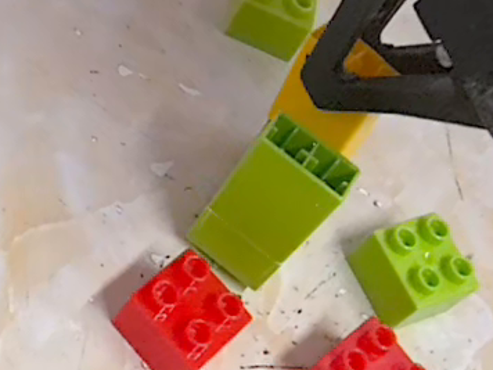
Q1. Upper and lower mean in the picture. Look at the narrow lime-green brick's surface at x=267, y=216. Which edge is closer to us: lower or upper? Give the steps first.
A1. Normal (right, down, forward): (-0.44, 0.50, -0.75)
Result: upper

